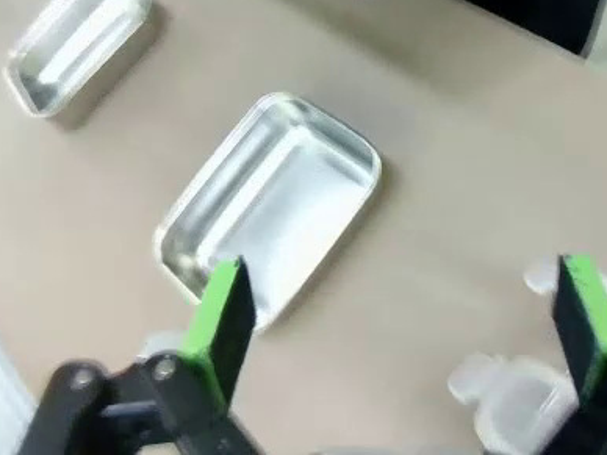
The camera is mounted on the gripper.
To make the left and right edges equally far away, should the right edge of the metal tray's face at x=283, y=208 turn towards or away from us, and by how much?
Turn it 22 degrees away from us
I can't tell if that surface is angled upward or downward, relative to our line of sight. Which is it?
Upward
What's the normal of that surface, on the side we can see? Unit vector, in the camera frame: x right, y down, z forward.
[-0.34, -0.22, -0.92]
